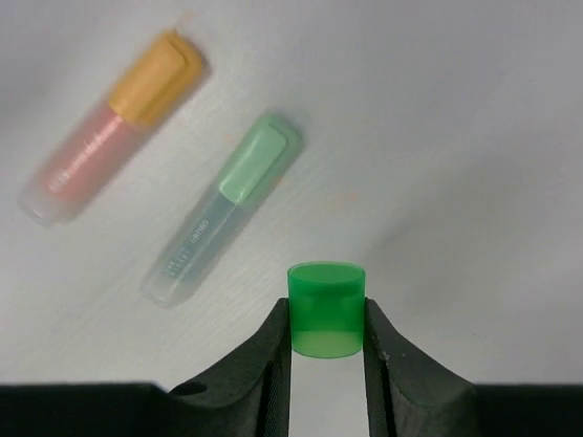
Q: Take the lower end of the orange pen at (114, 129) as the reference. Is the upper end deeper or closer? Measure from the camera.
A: closer
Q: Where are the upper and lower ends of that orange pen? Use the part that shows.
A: (190, 43) and (34, 219)
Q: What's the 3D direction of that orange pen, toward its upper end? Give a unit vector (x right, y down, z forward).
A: [0.72, -0.65, -0.26]
